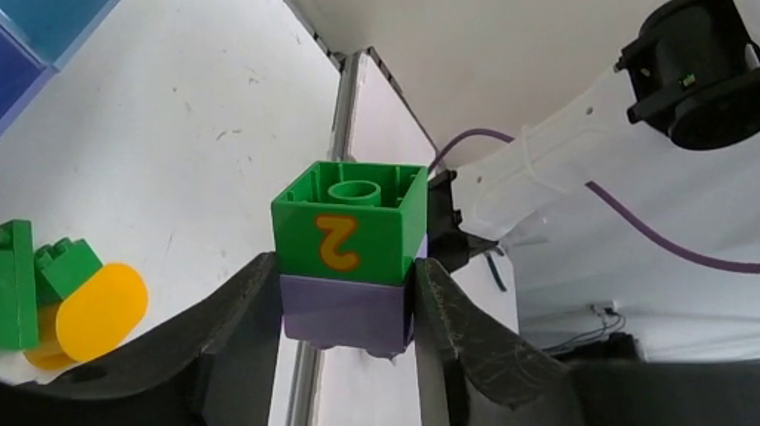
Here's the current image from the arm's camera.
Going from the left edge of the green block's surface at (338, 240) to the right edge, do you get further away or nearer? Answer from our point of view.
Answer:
Nearer.
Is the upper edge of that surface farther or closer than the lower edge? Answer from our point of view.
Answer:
Closer.
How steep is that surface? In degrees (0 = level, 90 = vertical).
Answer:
84°.
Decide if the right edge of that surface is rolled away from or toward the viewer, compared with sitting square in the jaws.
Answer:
Toward the viewer.
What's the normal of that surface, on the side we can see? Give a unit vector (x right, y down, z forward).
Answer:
(-0.20, 0.40, -0.89)
